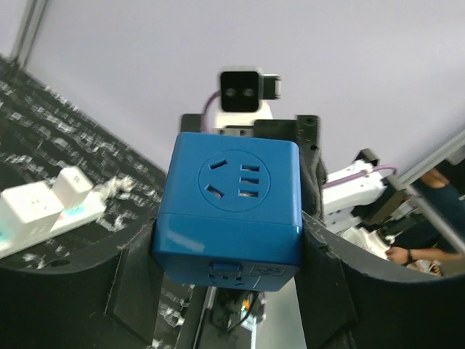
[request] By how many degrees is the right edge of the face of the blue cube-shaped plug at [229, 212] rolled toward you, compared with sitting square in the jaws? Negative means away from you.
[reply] -1
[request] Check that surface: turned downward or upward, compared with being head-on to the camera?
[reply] up
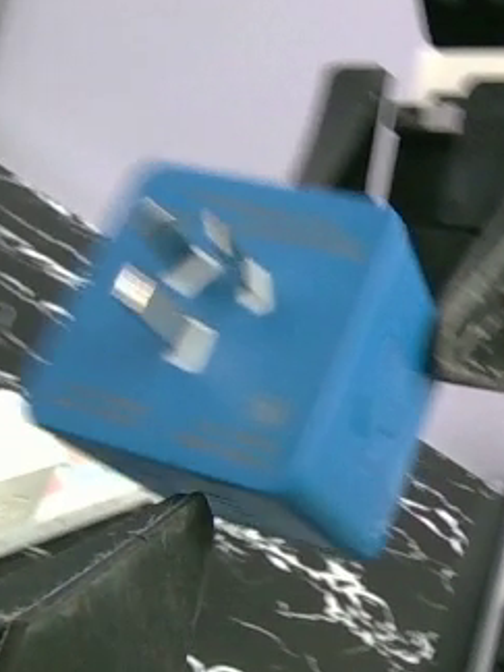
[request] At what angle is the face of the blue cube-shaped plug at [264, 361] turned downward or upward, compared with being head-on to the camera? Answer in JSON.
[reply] {"direction": "up", "degrees": 23}
